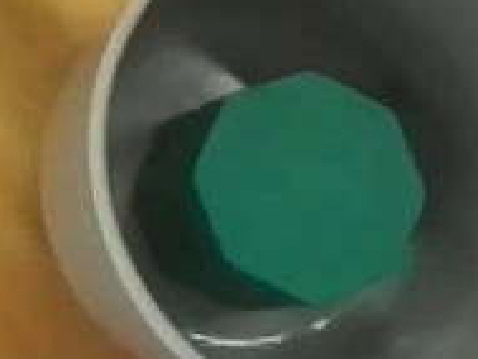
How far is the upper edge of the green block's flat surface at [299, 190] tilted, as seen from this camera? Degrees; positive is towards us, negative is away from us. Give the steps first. Normal (right, down, forward): [0.28, -0.10, -0.96]
Result: -6
